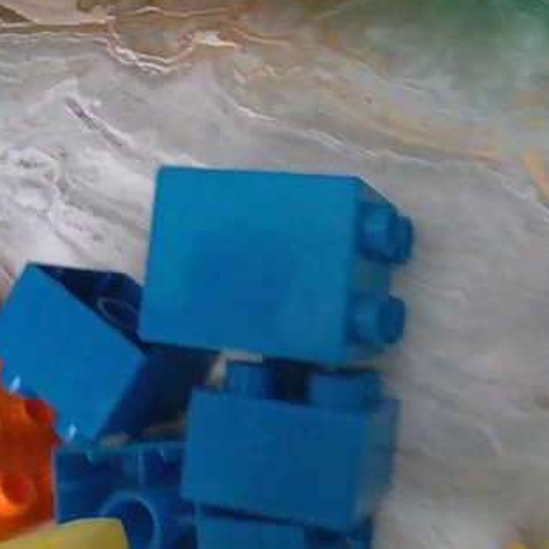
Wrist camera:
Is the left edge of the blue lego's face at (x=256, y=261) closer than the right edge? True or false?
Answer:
False.
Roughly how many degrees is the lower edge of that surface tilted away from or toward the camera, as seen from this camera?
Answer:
5 degrees toward.
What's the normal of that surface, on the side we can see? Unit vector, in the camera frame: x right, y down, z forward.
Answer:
[-0.37, -0.06, -0.93]
